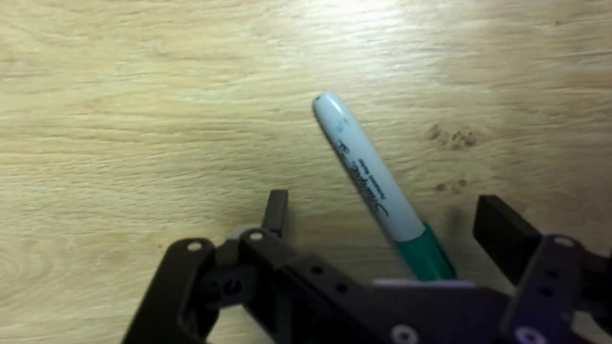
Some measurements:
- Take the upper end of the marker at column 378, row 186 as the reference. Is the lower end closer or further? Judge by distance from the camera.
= further
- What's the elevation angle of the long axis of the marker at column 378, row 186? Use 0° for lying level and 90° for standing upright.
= 2°
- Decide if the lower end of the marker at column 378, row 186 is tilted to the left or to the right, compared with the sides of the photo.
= right
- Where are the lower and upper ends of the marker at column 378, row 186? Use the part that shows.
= column 441, row 286 and column 319, row 95
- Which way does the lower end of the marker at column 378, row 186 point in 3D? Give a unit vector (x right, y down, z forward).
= (0.55, 0.82, 0.15)
